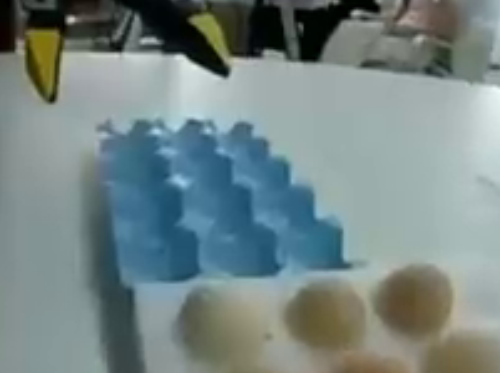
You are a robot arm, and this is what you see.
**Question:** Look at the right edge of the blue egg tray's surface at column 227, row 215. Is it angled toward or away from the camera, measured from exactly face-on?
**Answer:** Away

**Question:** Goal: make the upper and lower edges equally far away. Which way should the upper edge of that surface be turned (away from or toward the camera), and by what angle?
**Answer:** Turn it toward the camera by 59 degrees

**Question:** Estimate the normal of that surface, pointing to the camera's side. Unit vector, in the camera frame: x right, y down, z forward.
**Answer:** x=0.17, y=-0.87, z=-0.46

